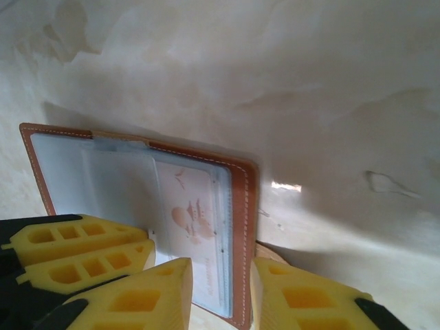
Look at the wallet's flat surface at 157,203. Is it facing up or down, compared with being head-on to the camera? down
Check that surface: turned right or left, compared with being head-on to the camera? left
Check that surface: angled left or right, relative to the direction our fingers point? left
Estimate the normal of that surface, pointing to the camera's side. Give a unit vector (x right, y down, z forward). x=-0.48, y=0.37, z=-0.80
